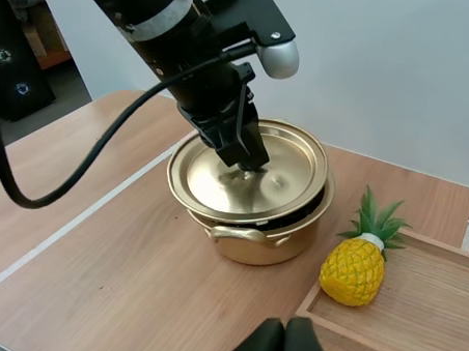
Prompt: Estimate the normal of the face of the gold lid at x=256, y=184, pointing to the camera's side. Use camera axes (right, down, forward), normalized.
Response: x=-0.11, y=-0.73, z=-0.67

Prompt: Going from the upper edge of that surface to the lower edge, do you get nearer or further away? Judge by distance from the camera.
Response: nearer

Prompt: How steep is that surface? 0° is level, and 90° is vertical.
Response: 5 degrees

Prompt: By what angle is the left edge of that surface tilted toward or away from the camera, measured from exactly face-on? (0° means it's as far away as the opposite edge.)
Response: 6 degrees away

